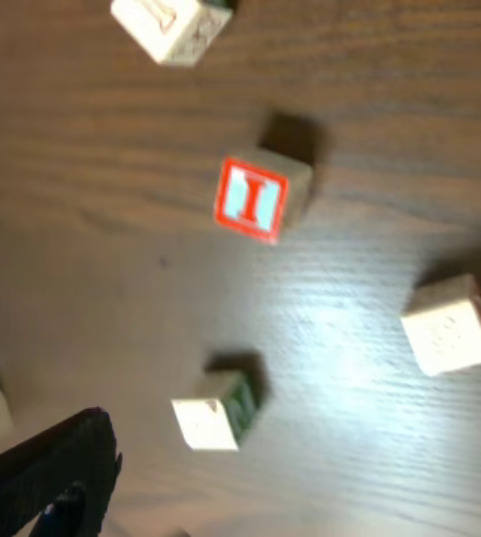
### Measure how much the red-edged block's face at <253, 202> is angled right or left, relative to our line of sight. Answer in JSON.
{"direction": "left", "degrees": 25}

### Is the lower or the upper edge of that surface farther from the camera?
lower

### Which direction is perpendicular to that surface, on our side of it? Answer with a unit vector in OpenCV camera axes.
(-0.43, 0.34, -0.83)

